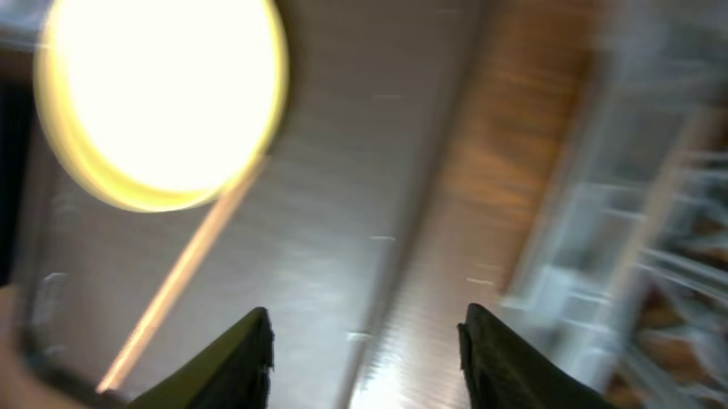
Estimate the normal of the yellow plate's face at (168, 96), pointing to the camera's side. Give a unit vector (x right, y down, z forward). x=-0.21, y=0.09, z=-0.97
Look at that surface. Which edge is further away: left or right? Left.
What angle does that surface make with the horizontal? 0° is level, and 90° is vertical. 0 degrees.
